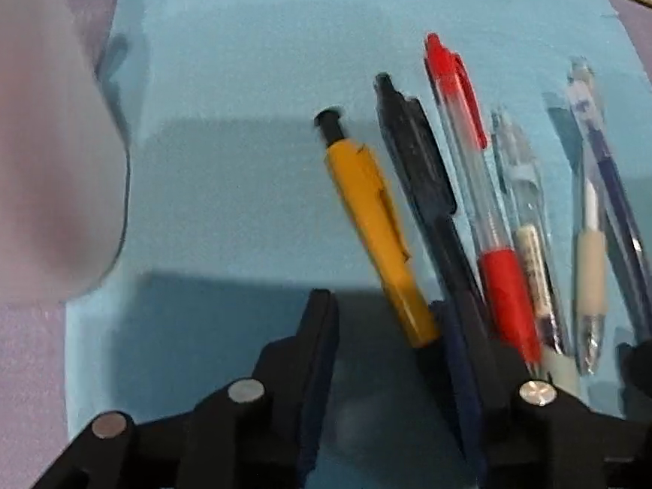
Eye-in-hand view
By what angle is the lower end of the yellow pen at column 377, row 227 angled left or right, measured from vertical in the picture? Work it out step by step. Ends: lower column 427, row 344; upper column 328, row 108
Result: right by 23 deg
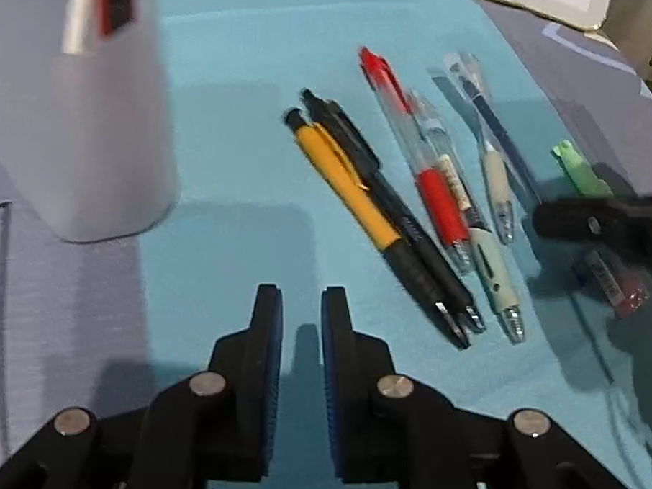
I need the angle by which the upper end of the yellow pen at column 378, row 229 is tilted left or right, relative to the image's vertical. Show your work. Ends: upper column 291, row 109; lower column 463, row 350
Result: left by 35 deg
